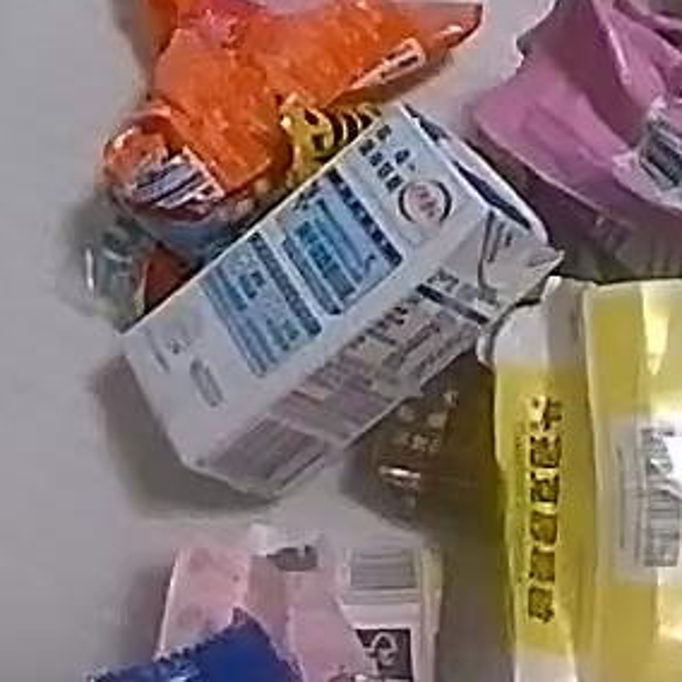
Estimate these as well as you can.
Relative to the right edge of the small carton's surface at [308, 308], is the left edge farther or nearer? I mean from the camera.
Farther.
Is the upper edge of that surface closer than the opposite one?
Nope.
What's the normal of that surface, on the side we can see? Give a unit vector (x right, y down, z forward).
(-0.58, -0.30, -0.76)
